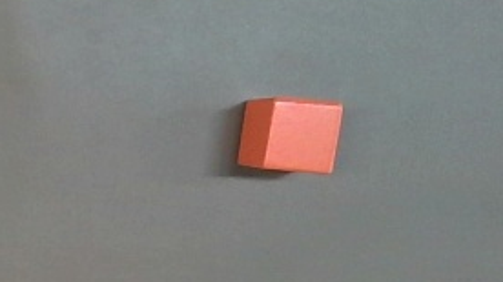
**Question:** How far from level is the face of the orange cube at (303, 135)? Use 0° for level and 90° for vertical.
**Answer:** 4 degrees.

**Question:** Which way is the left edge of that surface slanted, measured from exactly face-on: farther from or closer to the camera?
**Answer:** Closer to the camera.

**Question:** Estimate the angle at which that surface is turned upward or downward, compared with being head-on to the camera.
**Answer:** 1 degree upward.

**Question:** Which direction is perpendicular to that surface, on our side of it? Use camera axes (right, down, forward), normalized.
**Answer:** [0.36, -0.01, -0.93]

